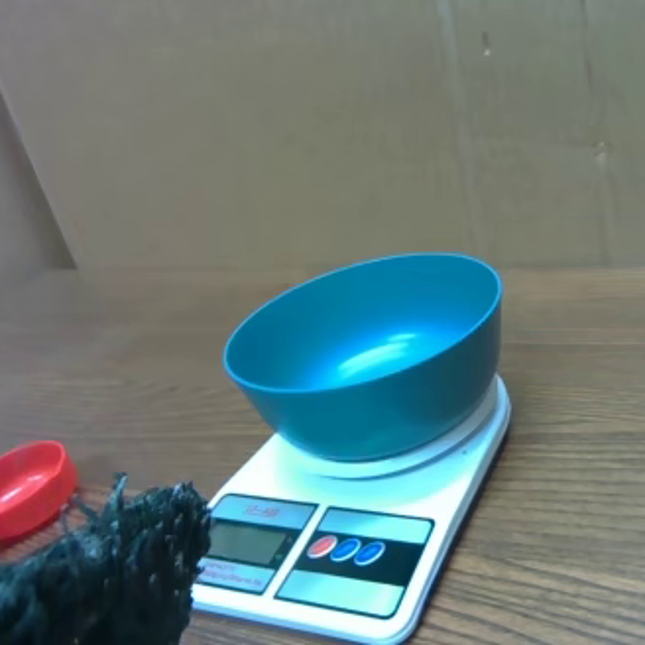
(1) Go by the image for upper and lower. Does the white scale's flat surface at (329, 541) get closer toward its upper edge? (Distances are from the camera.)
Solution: no
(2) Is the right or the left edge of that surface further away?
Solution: left
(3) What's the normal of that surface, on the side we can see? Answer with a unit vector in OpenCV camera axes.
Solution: x=-0.33, y=-0.82, z=-0.47
